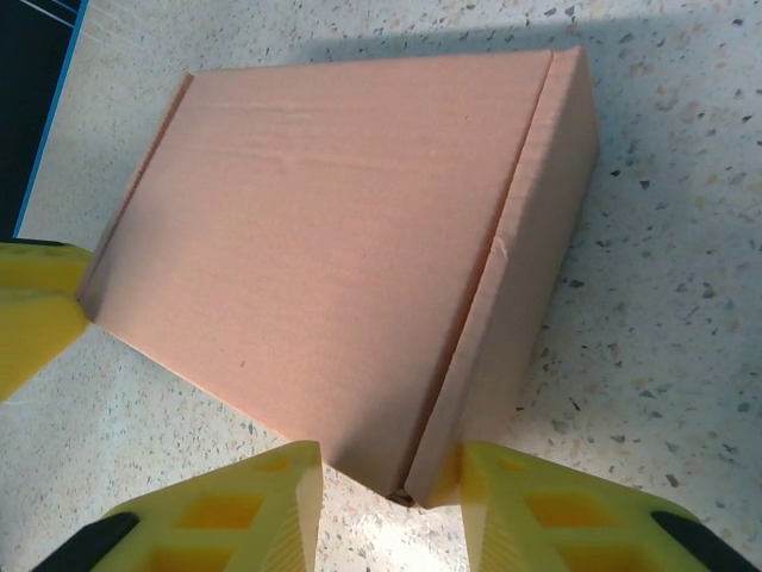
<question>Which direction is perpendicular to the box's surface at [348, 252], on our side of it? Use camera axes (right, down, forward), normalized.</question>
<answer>(-0.49, -0.30, -0.82)</answer>
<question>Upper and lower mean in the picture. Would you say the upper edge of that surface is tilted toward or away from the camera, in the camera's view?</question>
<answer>away</answer>
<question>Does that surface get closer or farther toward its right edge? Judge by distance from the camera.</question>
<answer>closer</answer>
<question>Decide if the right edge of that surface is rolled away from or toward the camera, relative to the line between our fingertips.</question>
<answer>toward</answer>
